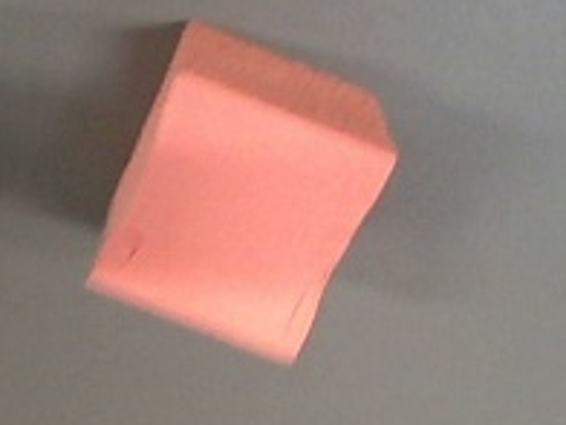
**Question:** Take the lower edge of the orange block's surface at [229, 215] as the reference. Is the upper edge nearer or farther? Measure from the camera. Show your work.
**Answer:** Normal (right, down, forward): x=0.00, y=0.38, z=-0.93
Result: Nearer.

